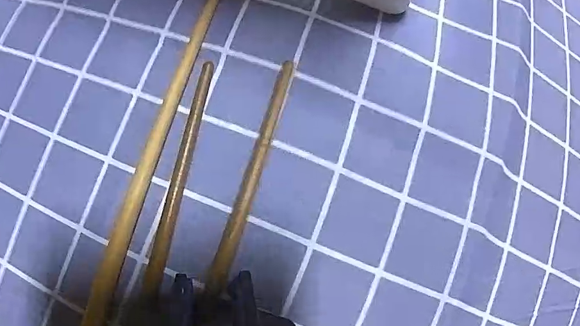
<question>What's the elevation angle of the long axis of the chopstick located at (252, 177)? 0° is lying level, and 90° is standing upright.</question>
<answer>0 degrees</answer>
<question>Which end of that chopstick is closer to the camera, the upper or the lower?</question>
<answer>The lower end</answer>
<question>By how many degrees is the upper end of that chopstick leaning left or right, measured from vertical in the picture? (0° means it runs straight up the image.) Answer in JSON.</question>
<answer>{"direction": "right", "degrees": 19}</answer>
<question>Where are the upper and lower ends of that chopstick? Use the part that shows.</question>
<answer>(290, 60) and (211, 293)</answer>
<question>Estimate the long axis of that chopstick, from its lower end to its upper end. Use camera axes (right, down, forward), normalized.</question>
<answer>[0.30, -0.93, 0.23]</answer>
